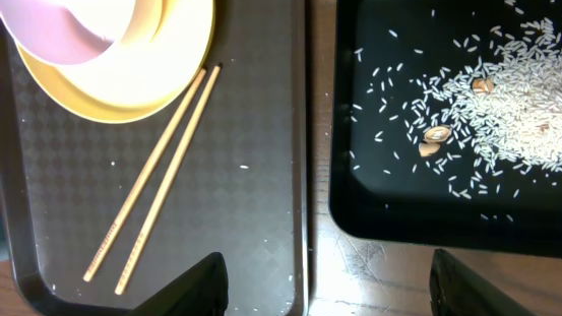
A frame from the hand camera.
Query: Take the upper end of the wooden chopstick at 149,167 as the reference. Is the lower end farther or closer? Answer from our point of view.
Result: Farther
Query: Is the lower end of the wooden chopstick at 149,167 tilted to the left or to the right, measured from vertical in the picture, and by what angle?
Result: 29° to the left
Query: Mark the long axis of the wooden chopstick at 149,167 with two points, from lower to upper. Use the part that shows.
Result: 86,281 and 203,69
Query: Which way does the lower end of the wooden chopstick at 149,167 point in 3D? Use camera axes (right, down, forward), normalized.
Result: x=-0.53, y=0.80, z=0.28
